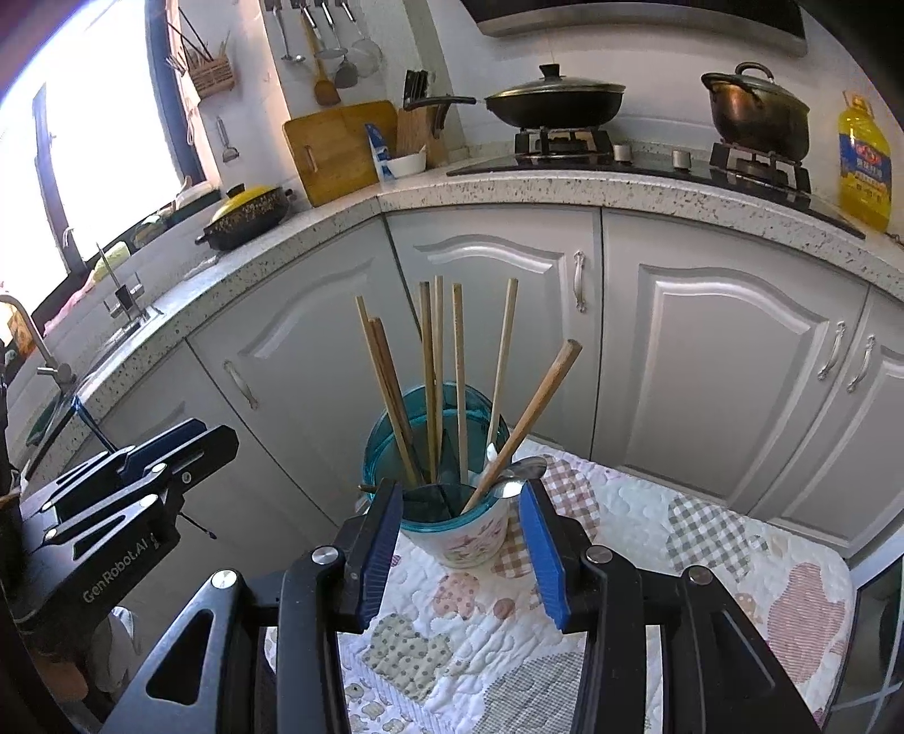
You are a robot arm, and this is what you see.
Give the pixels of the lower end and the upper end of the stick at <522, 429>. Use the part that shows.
<464, 514> and <576, 341>
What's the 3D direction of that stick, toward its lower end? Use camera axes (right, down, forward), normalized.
x=-0.31, y=0.77, z=0.56
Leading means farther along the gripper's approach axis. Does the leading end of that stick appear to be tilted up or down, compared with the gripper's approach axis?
down
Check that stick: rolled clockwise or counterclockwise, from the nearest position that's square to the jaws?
clockwise
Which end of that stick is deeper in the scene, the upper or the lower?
lower
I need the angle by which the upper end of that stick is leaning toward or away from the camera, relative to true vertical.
0°
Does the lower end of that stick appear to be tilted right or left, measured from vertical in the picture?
left
